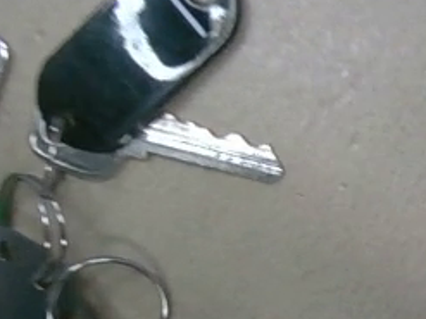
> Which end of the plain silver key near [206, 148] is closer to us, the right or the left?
right
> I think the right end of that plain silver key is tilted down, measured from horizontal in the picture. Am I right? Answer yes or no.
yes
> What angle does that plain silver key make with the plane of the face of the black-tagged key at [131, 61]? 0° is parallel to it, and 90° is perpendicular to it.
0°
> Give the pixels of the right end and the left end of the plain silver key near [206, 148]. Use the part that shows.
[284, 168] and [121, 128]
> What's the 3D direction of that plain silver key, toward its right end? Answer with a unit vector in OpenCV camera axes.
x=0.90, y=0.21, z=-0.39
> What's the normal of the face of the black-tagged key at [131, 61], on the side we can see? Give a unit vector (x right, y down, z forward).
x=-0.40, y=-0.05, z=-0.92
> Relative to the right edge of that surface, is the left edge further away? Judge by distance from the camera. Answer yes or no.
yes
